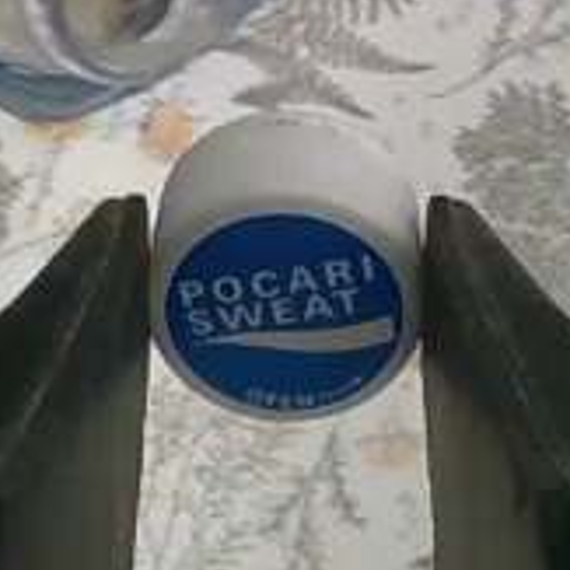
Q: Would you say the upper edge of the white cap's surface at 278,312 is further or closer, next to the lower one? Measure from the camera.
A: Closer.
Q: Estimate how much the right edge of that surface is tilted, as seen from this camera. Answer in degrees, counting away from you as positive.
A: 0
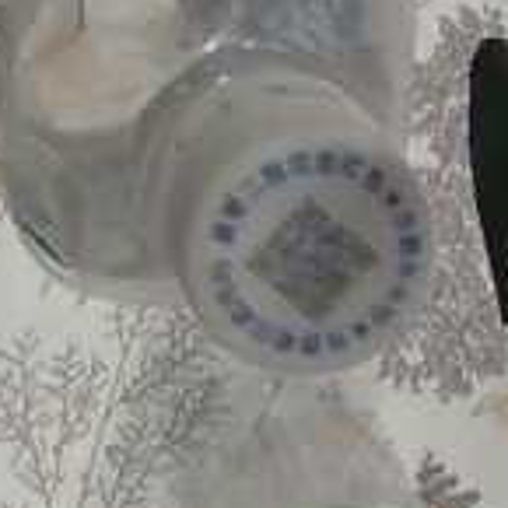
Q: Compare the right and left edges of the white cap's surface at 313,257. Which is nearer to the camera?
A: The left edge.
